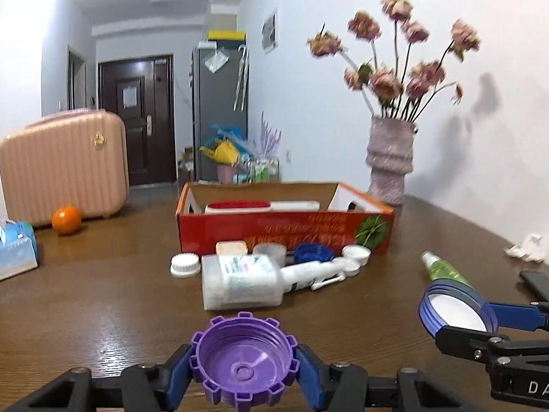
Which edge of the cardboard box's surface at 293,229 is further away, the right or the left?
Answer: Right.
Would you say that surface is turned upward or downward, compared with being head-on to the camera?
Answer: Down.
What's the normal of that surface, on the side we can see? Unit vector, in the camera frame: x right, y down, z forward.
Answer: x=0.22, y=0.28, z=-0.94
